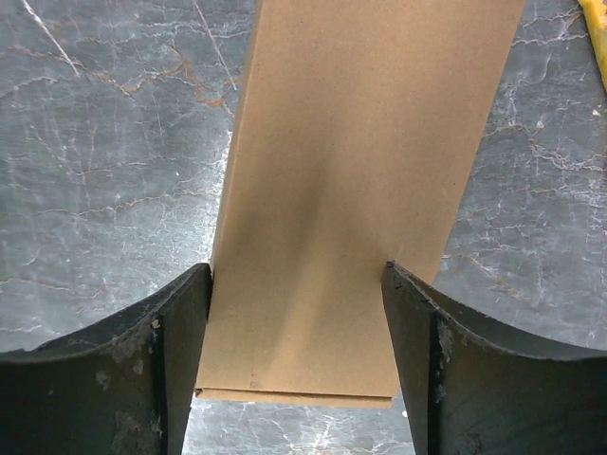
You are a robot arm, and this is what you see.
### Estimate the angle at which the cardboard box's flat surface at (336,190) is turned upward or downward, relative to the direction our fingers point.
37° upward

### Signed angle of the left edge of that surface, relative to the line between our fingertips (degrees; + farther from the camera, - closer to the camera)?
-5

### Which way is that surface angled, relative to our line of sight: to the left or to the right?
to the right

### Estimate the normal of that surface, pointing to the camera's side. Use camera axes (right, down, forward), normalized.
x=0.11, y=0.22, z=-0.97

